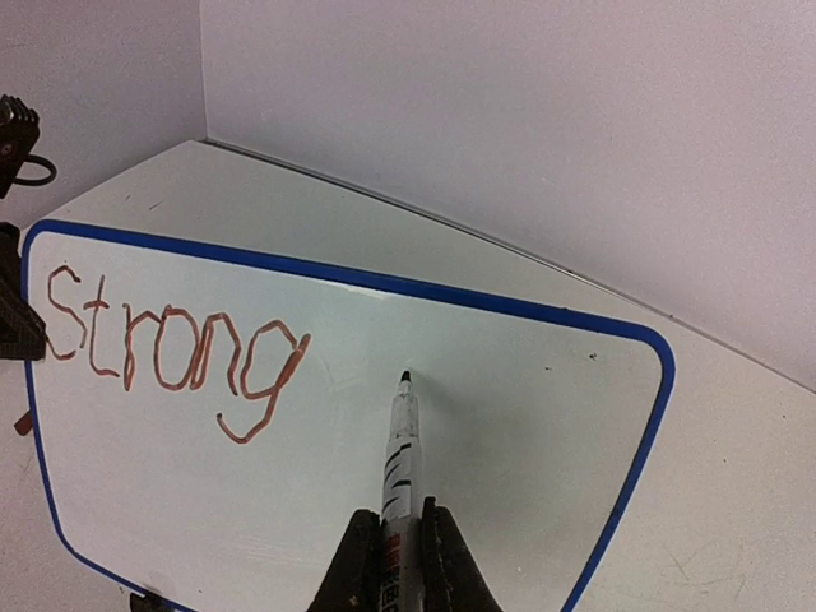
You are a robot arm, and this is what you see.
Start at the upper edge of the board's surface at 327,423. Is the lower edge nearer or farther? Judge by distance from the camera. Farther
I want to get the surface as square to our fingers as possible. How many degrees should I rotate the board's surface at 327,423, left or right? Turn it 5 degrees right
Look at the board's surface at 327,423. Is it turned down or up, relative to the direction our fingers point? Up
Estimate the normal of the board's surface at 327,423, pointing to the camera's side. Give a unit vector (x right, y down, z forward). x=-0.06, y=0.18, z=-0.98
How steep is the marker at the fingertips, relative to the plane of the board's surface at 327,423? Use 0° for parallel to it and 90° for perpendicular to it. 80 degrees
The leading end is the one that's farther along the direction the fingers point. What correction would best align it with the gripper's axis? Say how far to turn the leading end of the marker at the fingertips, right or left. Turn it 1 degree left
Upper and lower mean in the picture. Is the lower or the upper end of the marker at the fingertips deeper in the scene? Upper
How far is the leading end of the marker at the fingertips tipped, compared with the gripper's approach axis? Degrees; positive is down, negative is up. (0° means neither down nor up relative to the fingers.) 6
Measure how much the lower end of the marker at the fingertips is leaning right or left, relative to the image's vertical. 1 degree left
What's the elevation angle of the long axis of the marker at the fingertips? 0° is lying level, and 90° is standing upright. 22 degrees
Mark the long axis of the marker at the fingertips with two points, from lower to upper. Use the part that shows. 400,611 and 404,371
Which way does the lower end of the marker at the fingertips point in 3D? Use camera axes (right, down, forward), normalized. x=0.00, y=0.34, z=-0.94
